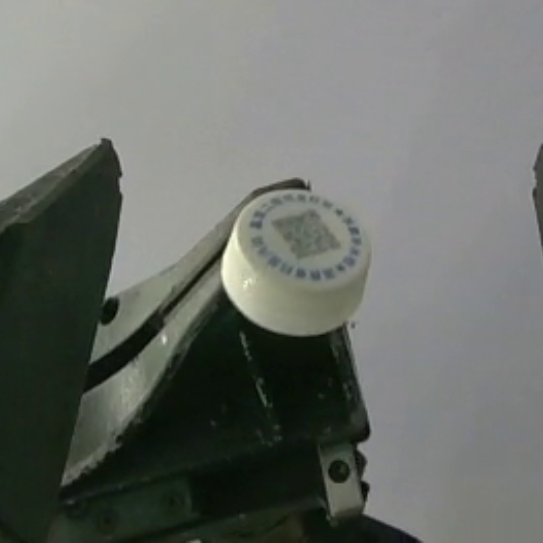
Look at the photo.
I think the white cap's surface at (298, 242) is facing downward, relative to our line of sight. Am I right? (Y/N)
N
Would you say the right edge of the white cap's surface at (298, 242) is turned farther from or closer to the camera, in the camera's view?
farther from the camera
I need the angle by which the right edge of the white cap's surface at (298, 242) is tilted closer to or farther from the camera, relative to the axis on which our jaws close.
9° farther from the camera
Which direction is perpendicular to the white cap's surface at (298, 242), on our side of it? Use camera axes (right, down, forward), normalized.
(0.11, -0.67, -0.73)
